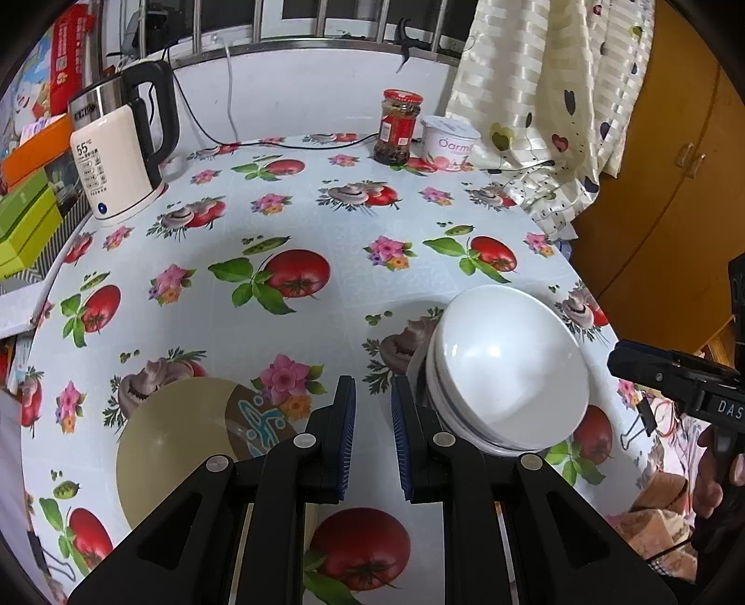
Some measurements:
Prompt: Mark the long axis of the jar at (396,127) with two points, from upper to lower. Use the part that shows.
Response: (403,90) and (389,165)

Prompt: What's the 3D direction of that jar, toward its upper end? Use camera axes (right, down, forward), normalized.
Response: (0.13, -0.60, -0.79)

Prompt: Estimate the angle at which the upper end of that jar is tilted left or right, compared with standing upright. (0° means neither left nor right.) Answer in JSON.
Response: {"direction": "none", "degrees": 0}

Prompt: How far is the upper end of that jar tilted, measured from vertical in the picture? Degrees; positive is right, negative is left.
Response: 11

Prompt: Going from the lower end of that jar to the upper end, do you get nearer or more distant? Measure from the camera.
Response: Nearer

